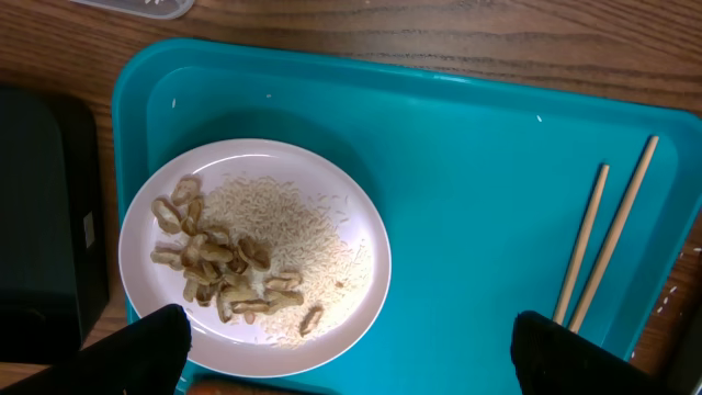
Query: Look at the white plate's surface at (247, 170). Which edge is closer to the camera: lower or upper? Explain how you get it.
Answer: Normal (right, down, forward): [0.09, 0.28, -0.96]
Result: Upper.
